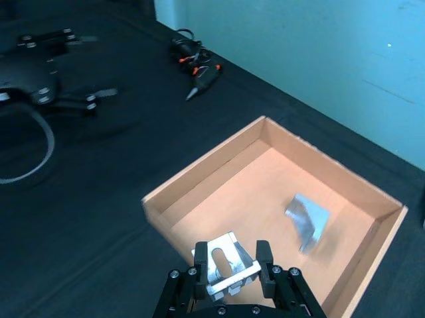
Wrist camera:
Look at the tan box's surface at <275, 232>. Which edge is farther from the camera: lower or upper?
Upper
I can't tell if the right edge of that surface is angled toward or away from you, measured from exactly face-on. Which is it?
Away
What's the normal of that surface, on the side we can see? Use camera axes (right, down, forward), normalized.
x=0.09, y=-0.65, z=-0.75
